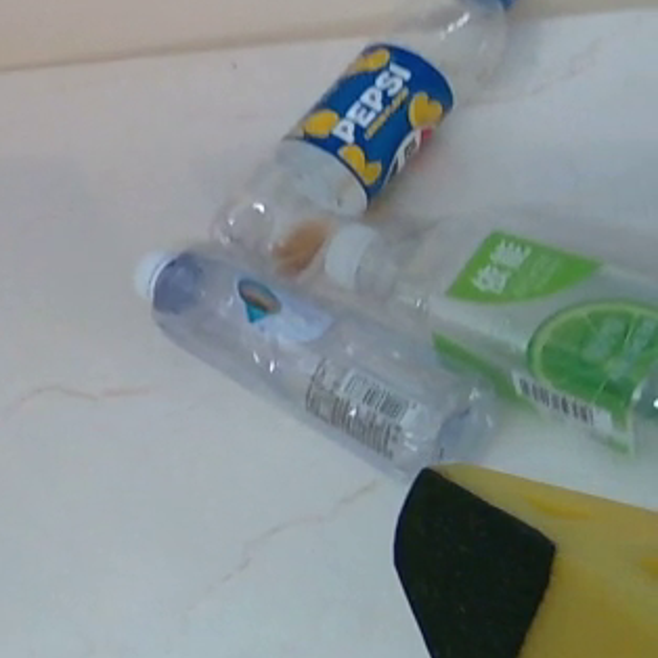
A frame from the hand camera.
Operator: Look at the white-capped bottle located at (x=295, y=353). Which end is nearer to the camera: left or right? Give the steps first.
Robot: Ends: right (x=477, y=454); left (x=140, y=266)
Axis, left to right (right, down, forward): x=0.74, y=0.38, z=-0.56
Result: Right
